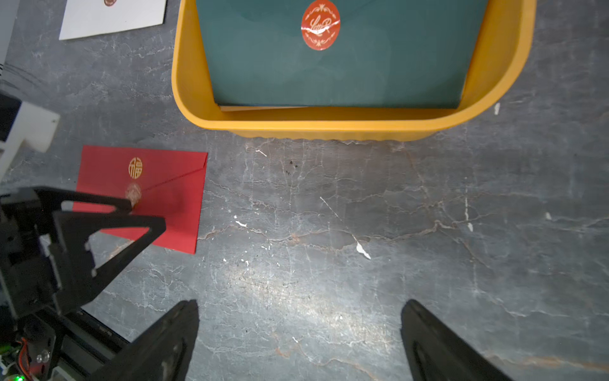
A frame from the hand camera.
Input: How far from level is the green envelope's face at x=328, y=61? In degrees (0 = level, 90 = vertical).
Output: 30°
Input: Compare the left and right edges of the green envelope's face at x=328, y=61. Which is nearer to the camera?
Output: right
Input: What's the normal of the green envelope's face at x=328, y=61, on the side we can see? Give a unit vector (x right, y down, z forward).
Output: [-0.29, 0.43, -0.85]
